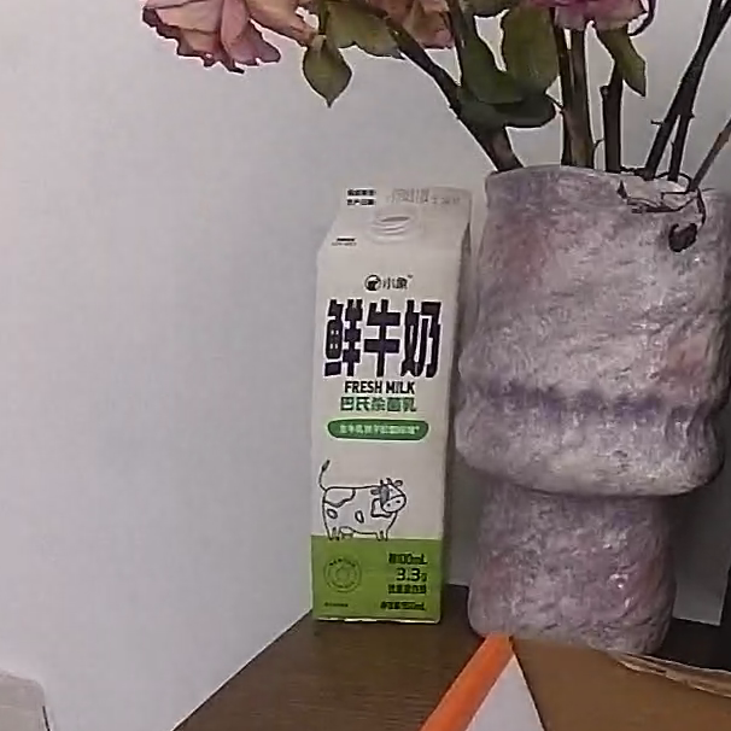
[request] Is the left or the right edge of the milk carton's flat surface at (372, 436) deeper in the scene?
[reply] the left edge
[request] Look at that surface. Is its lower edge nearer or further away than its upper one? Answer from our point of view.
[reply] further away
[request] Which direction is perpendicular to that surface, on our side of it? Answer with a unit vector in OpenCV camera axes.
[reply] x=-0.19, y=0.11, z=-0.98
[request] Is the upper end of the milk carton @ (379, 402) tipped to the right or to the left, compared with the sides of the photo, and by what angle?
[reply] 2 degrees to the right
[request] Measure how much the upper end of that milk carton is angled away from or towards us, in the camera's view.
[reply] 9 degrees towards us
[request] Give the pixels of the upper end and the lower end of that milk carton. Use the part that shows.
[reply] (392, 186) and (378, 621)
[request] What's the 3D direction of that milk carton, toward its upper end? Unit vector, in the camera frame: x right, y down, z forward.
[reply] x=0.01, y=-0.99, z=-0.10
